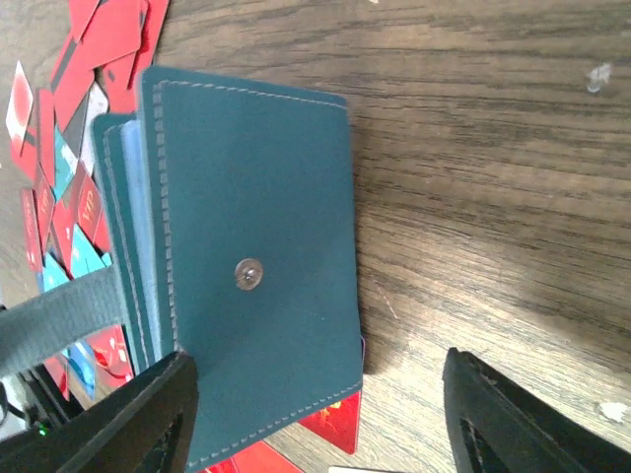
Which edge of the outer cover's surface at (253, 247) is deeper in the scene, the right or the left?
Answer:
Right
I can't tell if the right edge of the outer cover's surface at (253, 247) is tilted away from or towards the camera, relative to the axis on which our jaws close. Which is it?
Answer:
Away
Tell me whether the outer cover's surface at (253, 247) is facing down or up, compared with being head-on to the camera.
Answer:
Down
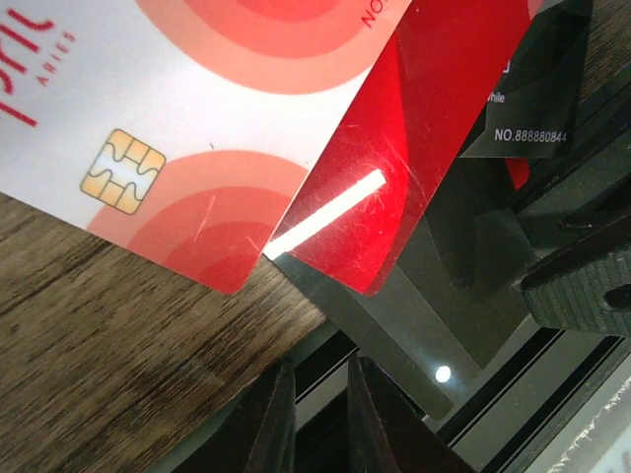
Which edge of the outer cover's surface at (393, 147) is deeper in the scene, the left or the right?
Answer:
Right
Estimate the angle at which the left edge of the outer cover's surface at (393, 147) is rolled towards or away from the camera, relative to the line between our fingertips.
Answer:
Towards by 25°
